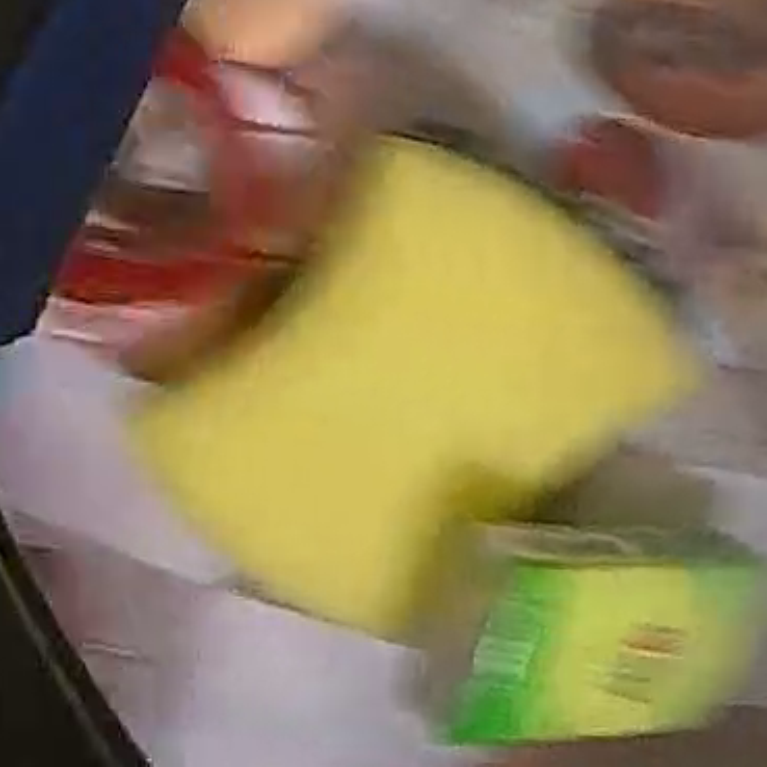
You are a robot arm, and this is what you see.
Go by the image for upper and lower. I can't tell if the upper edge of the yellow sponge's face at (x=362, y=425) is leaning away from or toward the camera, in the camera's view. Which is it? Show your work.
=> Normal (right, down, forward): [-0.03, 0.33, -0.95]
Result: toward
